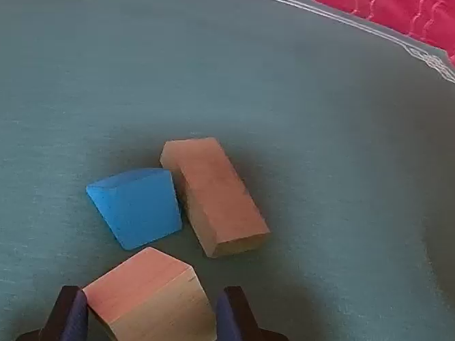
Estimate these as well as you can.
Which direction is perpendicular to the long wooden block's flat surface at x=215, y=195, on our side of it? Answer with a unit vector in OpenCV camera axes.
(0.32, -0.65, -0.68)
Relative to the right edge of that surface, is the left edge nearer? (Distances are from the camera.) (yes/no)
yes
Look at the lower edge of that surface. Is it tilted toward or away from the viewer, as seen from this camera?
toward
